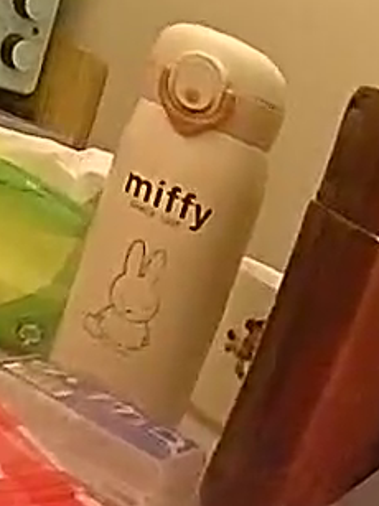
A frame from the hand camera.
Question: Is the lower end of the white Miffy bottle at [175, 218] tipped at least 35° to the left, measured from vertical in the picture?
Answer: No

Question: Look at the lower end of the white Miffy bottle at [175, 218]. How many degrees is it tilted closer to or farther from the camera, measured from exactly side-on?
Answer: Farther from the camera by 7°

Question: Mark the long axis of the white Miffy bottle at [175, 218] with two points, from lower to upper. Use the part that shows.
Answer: [113, 401] and [227, 35]

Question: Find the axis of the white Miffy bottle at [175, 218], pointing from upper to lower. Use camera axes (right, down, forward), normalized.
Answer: (-0.36, 0.92, 0.13)

